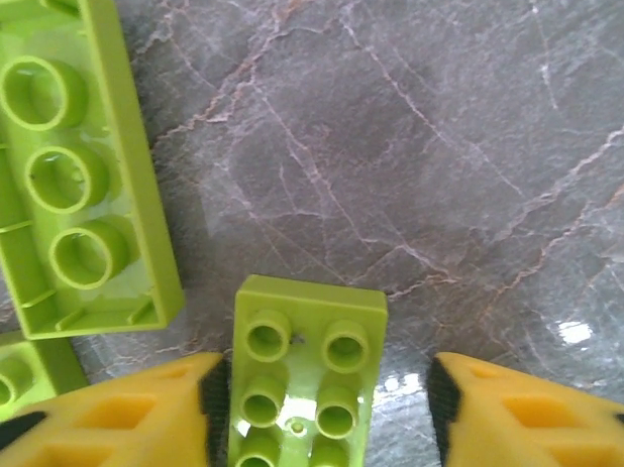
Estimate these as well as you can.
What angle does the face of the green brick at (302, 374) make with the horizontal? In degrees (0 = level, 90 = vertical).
0 degrees

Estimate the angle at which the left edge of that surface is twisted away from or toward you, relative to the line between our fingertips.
4 degrees away

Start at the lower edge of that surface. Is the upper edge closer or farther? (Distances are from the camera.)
closer

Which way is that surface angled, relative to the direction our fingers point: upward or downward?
up

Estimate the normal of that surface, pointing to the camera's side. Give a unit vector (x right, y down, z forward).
x=-0.11, y=0.27, z=-0.96

